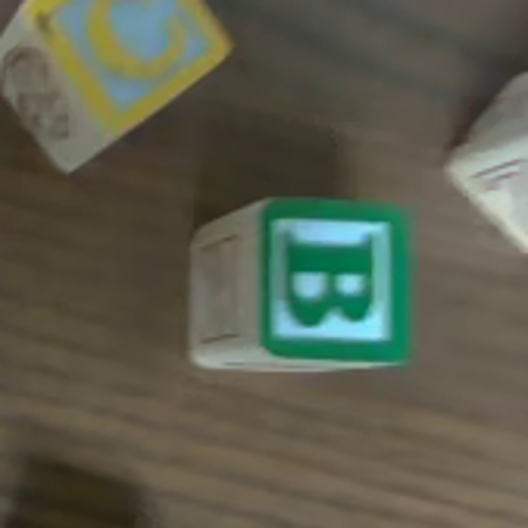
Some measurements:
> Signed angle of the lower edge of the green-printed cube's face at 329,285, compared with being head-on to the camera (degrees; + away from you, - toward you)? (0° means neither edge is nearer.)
-6
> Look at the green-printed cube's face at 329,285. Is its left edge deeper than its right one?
no
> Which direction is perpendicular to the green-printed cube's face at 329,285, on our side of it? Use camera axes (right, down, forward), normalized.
(0.41, -0.12, -0.90)
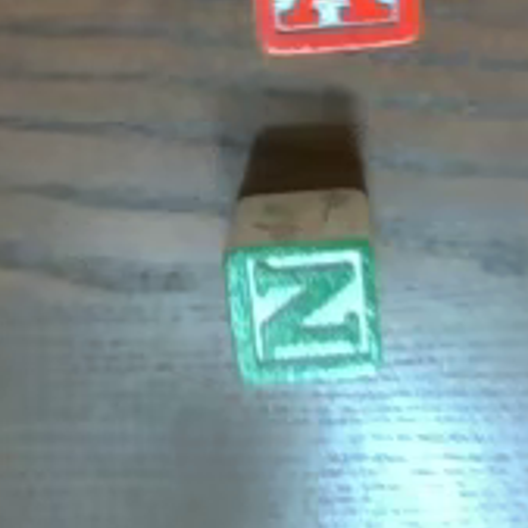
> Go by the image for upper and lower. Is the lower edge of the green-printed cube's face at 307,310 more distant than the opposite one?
yes
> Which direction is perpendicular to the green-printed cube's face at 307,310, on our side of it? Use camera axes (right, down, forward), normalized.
(-0.07, 0.38, -0.92)
